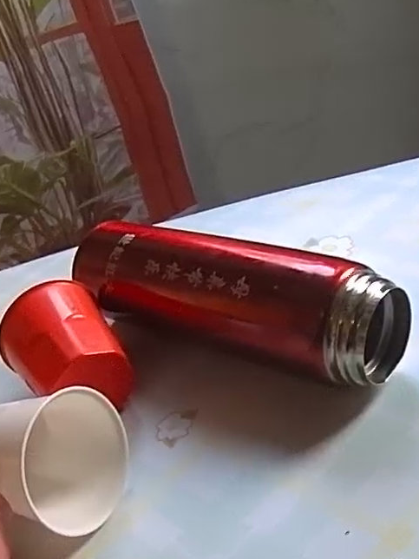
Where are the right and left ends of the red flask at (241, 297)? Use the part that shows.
(405, 349) and (76, 251)
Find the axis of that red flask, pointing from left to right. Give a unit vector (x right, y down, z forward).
x=0.74, y=0.21, z=-0.63
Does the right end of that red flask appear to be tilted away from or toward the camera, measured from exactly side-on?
Toward.
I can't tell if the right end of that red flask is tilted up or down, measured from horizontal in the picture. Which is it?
Down.
